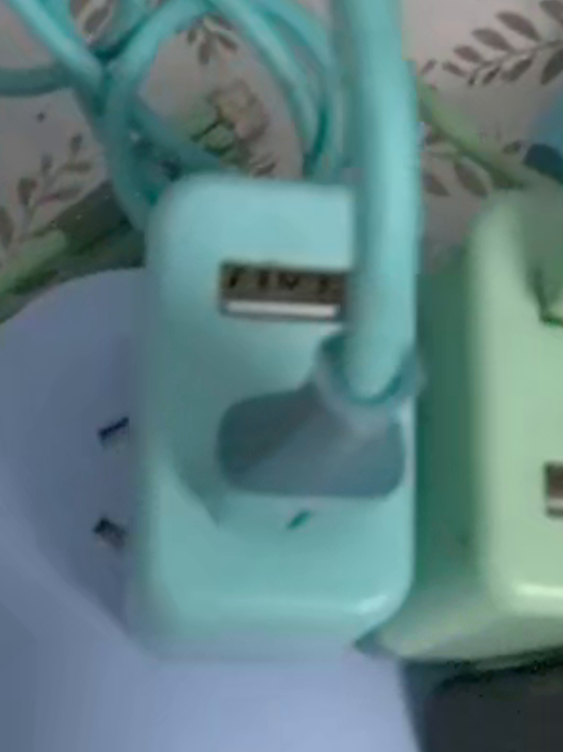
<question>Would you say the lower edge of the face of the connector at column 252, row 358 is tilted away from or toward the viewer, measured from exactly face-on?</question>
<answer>toward</answer>
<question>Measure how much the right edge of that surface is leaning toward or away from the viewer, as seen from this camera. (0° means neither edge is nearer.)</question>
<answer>away by 7 degrees</answer>
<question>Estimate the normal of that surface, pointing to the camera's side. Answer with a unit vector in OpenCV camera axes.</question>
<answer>[0.14, -0.26, -0.96]</answer>
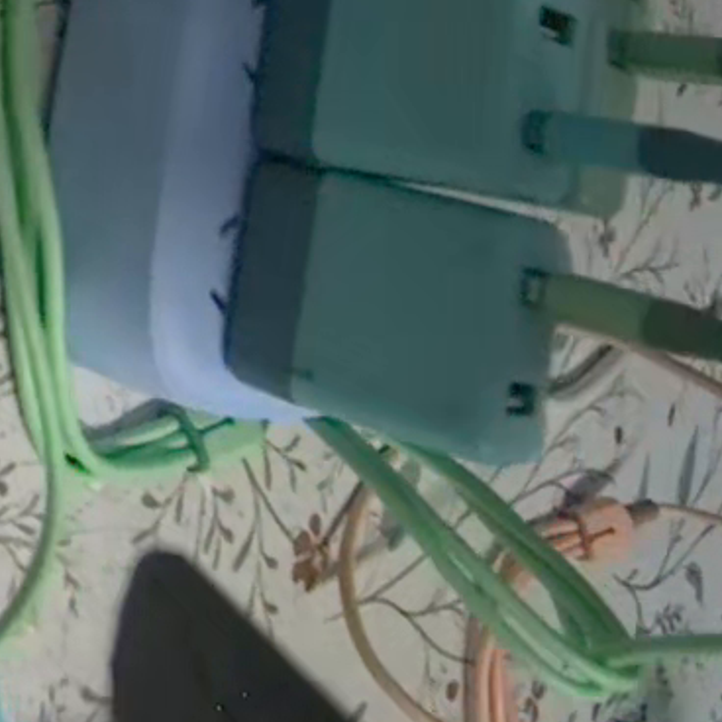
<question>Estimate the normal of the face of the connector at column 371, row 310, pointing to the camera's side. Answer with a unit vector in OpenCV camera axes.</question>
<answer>[-0.39, -0.02, -0.92]</answer>
